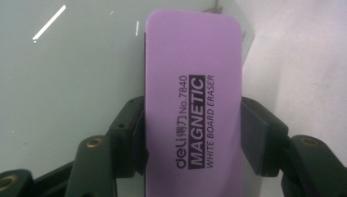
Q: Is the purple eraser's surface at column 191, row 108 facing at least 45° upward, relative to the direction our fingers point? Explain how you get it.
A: Normal (right, down, forward): (0.17, -0.06, -0.98)
Fingers: (0.00, -0.30, 0.95)
Result: No.
